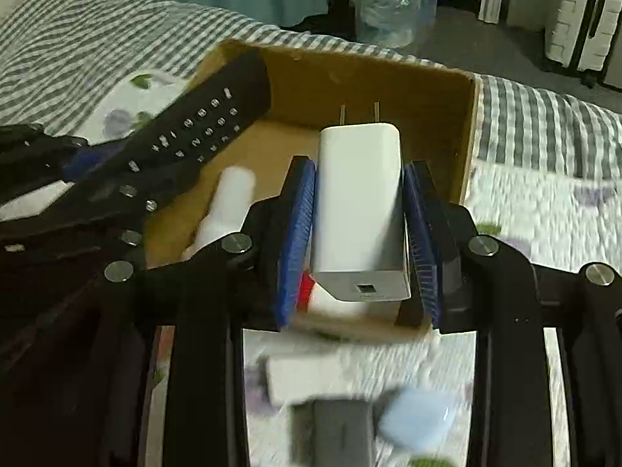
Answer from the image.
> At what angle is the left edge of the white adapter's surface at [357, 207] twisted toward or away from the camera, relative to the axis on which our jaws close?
5° toward
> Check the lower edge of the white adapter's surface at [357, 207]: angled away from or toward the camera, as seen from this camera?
toward
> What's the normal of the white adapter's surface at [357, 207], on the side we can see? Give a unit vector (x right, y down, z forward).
[-0.02, -0.27, -0.96]
